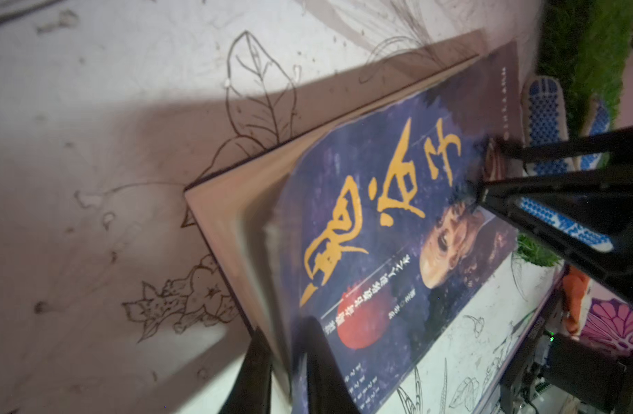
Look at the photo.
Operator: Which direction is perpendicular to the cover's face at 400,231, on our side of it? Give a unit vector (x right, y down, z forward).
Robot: x=0.58, y=0.13, z=-0.81
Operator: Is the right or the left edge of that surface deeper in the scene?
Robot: The right edge
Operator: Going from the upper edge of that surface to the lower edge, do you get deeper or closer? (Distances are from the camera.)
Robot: Deeper
